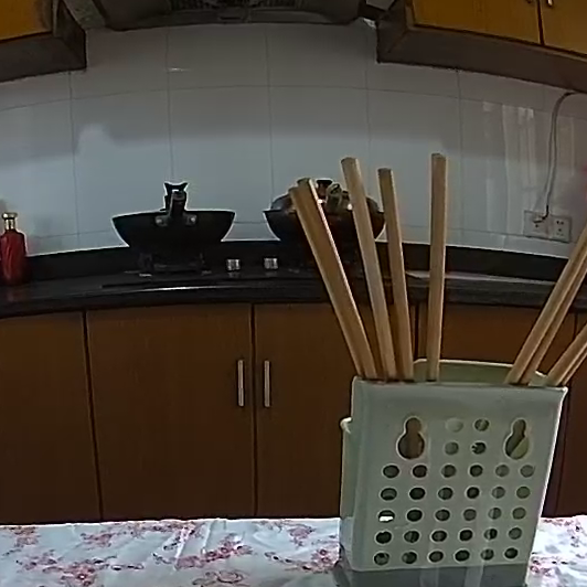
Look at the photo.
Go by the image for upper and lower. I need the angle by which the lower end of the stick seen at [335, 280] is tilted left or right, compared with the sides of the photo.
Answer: 20 deg right
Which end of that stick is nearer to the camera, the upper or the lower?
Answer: Upper
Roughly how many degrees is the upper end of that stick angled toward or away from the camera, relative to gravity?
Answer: 21 deg toward
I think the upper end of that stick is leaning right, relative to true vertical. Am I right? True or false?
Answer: False
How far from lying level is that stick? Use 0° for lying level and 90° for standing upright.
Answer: 62 deg
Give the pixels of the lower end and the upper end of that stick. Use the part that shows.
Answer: [369, 380] and [297, 181]
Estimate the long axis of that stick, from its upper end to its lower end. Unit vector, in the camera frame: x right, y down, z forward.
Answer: (0.33, 0.87, 0.37)
